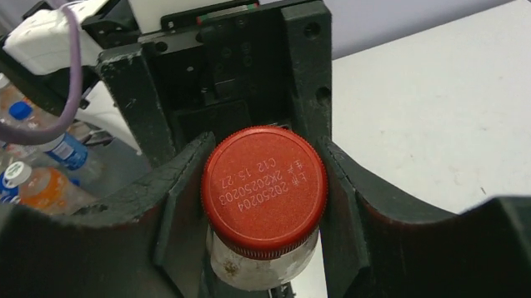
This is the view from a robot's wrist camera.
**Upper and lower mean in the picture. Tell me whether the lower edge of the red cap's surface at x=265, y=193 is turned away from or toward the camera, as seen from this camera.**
Toward.

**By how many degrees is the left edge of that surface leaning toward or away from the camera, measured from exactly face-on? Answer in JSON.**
{"direction": "away", "degrees": 1}

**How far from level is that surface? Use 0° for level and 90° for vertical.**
16°.

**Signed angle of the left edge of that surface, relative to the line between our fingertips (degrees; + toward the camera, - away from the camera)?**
-1

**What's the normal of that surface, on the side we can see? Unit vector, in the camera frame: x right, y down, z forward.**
[-0.03, -0.35, -0.93]

